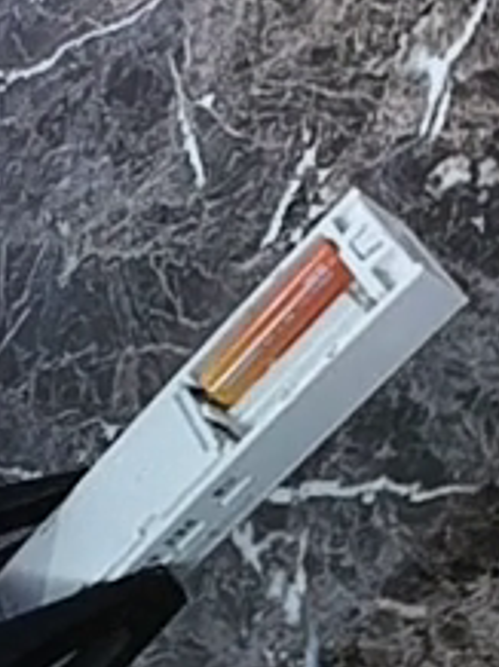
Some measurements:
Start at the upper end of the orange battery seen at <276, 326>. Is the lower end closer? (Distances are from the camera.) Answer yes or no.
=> no
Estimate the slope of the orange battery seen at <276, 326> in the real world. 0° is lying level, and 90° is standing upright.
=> 5 degrees
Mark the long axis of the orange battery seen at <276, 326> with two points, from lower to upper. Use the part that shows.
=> <208, 398> and <345, 255>
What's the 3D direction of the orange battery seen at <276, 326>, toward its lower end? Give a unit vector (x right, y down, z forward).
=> (-0.66, 0.70, 0.28)
